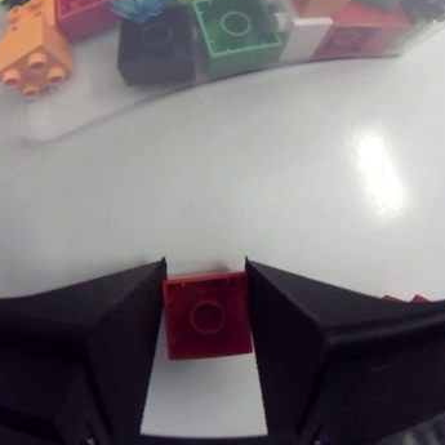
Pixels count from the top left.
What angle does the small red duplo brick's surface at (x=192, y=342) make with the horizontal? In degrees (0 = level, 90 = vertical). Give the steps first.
Normal (right, down, forward): x=-0.04, y=0.05, z=-1.00
Up: x=0.06, y=0.00, z=-1.00
Result: 6 deg.
